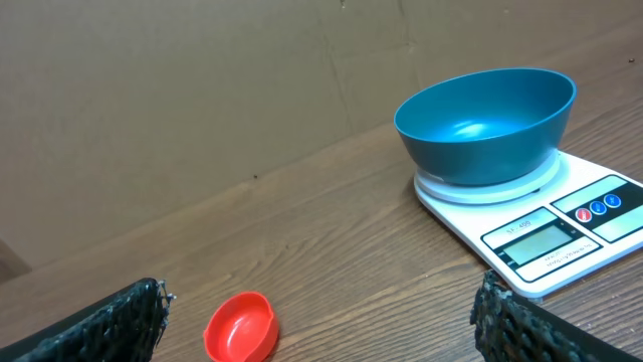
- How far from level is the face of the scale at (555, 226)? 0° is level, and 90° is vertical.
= 6 degrees.
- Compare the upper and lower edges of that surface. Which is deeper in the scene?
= Upper.
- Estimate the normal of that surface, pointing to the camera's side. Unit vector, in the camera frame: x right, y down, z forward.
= (-0.30, -0.77, -0.56)
